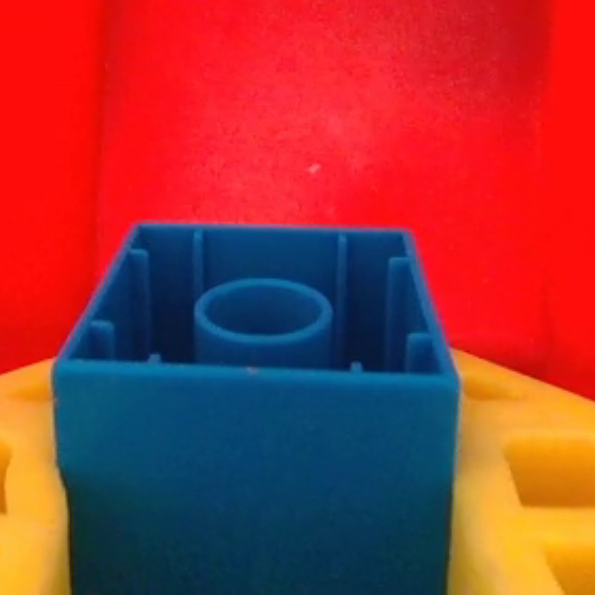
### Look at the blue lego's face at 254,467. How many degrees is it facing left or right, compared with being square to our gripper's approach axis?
left by 4°

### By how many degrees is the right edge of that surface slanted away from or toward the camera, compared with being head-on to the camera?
toward the camera by 6°

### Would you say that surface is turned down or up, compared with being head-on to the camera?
down

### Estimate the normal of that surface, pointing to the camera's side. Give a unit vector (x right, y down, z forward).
(-0.04, 0.43, -0.90)

